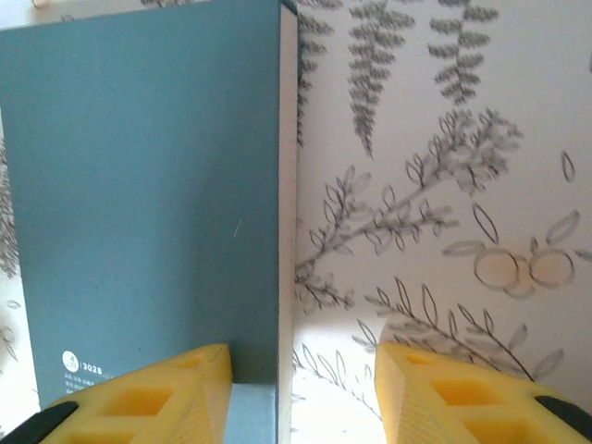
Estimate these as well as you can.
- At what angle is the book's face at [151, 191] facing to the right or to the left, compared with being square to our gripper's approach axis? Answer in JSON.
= {"direction": "left", "degrees": 19}
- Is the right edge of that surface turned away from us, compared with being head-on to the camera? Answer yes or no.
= No.
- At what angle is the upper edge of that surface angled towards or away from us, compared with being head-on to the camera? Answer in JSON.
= {"direction": "towards", "degrees": 6}
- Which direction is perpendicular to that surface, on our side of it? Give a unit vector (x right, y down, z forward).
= x=-0.32, y=0.15, z=-0.94
